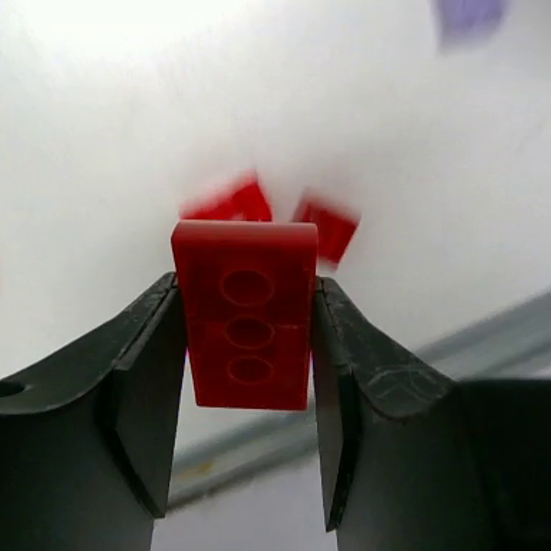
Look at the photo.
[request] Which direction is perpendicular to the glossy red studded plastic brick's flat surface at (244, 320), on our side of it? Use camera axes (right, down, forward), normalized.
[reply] [-0.03, 0.64, -0.77]
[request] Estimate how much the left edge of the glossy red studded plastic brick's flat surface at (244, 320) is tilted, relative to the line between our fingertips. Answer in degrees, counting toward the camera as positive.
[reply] -2
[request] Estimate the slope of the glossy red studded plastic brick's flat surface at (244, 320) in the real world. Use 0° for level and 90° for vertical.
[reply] 23 degrees
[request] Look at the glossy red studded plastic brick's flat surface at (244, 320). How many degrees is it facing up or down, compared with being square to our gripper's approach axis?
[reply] up by 16 degrees
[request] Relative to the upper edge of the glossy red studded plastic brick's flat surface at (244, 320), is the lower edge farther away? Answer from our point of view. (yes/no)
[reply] yes
